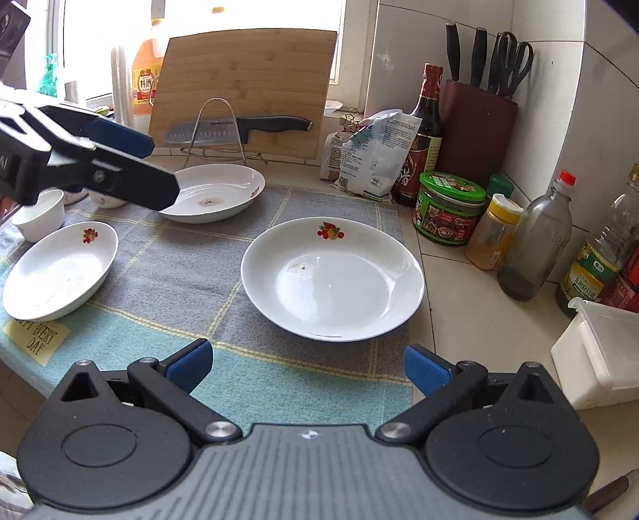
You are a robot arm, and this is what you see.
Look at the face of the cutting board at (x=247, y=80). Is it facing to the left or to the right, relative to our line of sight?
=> left
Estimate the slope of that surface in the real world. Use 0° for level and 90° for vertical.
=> 67 degrees
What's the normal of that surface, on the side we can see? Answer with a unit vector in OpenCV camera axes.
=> [-0.11, 0.27, -0.96]
